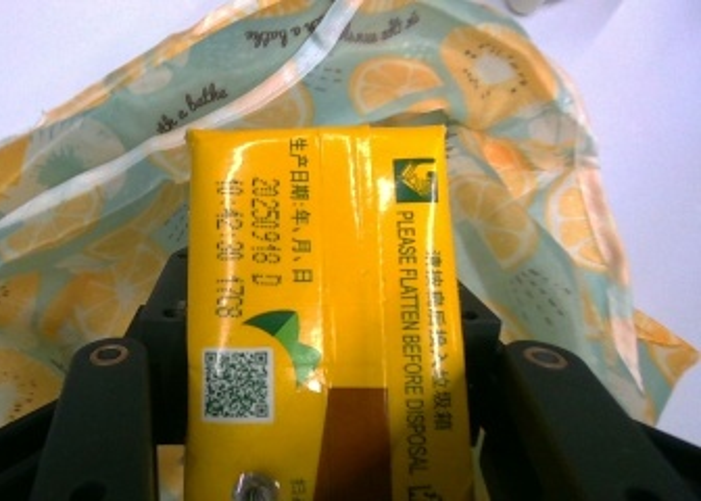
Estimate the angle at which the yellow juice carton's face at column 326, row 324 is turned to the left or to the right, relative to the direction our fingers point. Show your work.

Normal (right, down, forward): [0.21, -0.18, -0.96]
Fingers: [-0.19, -0.30, 0.93]
Result: 1° right

